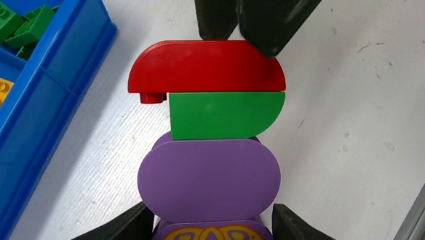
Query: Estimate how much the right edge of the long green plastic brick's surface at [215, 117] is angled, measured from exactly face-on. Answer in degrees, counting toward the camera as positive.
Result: -5
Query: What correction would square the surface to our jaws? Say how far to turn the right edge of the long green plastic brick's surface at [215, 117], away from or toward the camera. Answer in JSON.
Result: {"turn": "toward", "degrees": 6}
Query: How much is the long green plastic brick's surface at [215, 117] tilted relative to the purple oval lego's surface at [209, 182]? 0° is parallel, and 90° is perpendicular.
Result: 1 deg
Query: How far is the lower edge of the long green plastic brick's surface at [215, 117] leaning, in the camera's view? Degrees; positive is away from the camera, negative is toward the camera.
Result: 8
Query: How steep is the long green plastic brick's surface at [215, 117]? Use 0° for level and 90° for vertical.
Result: 24 deg
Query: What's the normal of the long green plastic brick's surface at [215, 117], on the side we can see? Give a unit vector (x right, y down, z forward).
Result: (0.07, 0.16, -0.99)
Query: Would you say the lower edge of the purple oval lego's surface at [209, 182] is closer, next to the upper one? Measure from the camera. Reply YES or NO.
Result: NO
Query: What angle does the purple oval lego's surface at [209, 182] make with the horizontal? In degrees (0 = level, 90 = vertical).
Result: 25 deg
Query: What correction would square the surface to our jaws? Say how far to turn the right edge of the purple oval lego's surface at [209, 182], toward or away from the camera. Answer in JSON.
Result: {"turn": "toward", "degrees": 6}
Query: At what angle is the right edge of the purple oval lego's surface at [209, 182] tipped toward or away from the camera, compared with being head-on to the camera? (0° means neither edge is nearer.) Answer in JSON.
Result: {"direction": "away", "degrees": 3}
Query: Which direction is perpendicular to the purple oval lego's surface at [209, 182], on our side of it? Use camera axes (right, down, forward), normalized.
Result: (0.07, 0.17, -0.98)
